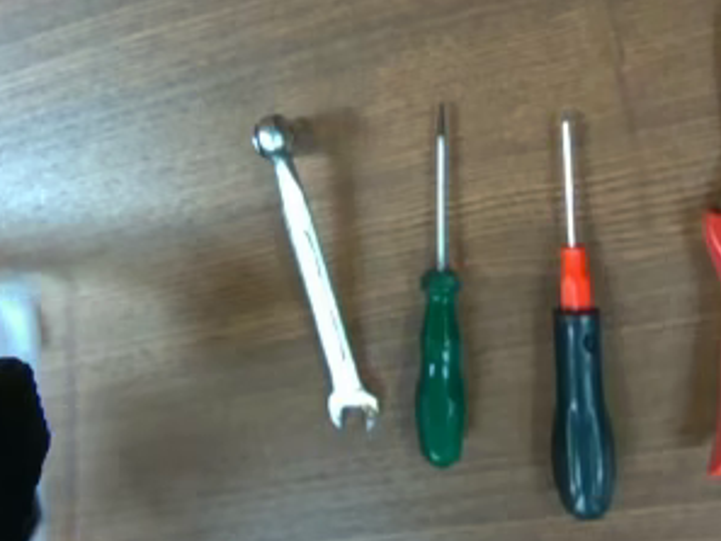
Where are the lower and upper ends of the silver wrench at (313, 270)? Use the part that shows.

(360, 433) and (268, 116)

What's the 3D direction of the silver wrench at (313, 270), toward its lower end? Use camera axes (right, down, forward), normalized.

x=0.27, y=0.92, z=0.28

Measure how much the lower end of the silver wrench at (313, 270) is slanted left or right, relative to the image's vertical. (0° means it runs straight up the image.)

Right by 16 deg.

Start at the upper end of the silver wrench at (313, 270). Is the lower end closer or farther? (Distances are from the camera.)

Farther.

